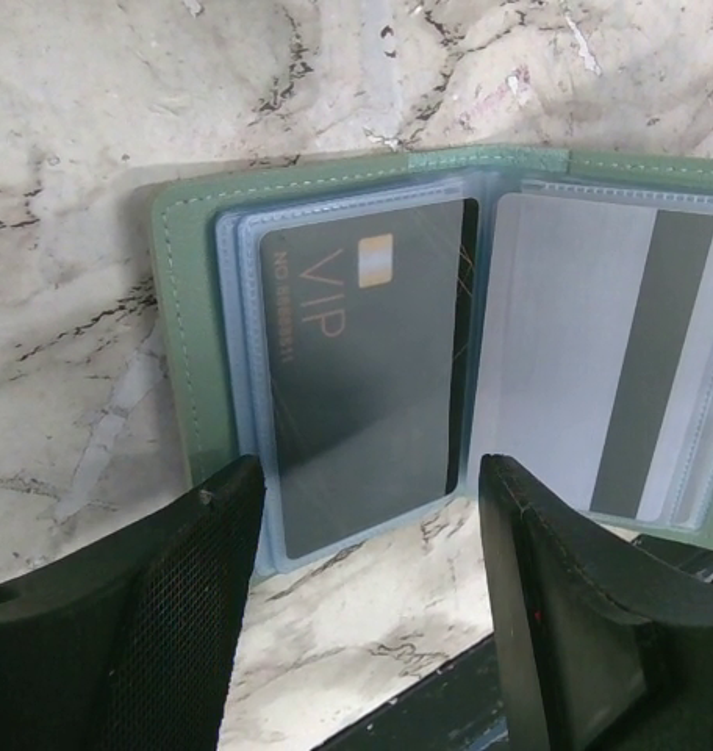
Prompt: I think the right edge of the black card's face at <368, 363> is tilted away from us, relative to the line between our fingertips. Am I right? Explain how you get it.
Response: Normal (right, down, forward): (0.49, 0.41, -0.77)
Line between the fingertips: (1.00, 0.00, -0.06)
Result: yes

